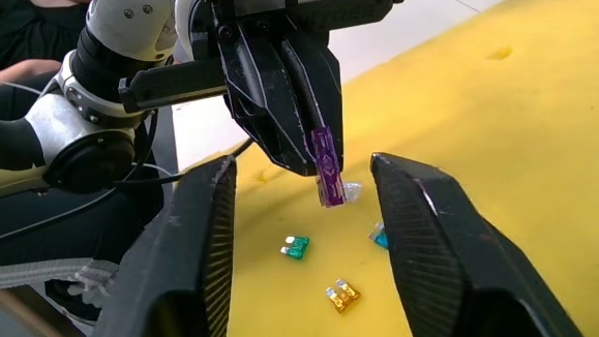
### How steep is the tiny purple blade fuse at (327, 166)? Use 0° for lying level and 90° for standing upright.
28 degrees.

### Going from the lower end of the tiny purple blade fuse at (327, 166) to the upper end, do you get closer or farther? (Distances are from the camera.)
Farther.

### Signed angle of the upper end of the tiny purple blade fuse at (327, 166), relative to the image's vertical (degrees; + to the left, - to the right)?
10

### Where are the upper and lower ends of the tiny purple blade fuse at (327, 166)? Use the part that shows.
(320, 127) and (334, 205)

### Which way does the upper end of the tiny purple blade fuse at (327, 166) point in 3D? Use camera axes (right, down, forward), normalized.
[-0.13, -0.94, 0.33]

